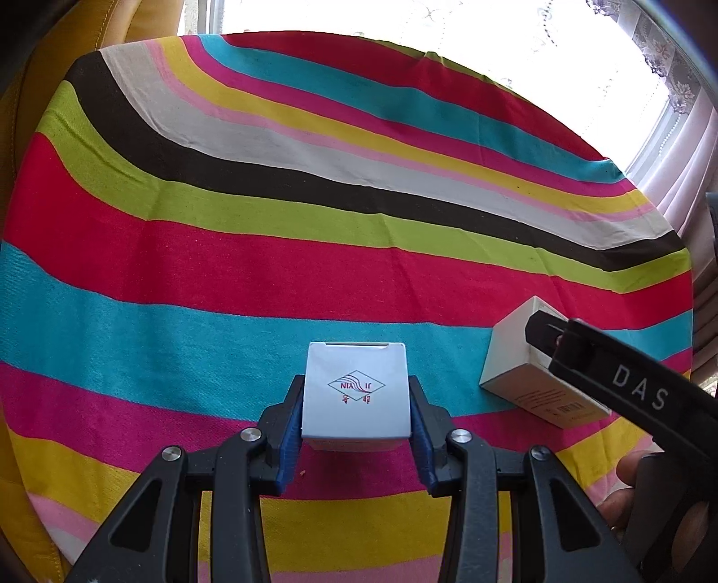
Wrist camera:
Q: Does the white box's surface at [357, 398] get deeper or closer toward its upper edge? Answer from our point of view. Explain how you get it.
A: Normal (right, down, forward): (0.05, -0.59, -0.81)
Result: deeper
